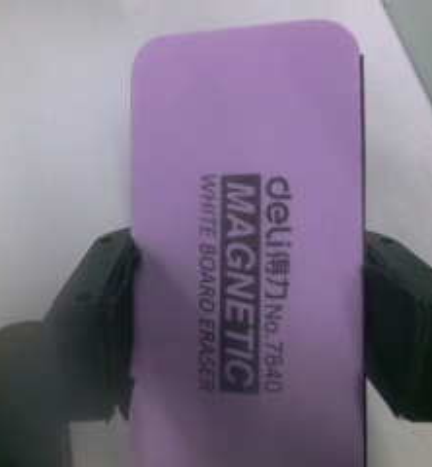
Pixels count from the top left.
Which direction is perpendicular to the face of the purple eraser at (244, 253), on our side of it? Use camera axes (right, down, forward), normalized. (-0.21, -0.06, -0.98)
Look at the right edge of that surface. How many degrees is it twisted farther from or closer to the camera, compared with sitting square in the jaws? closer to the camera by 14°
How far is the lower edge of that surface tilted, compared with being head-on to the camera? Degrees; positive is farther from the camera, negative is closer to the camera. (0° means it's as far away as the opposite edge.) -1
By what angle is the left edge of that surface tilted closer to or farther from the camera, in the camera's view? farther from the camera by 8°
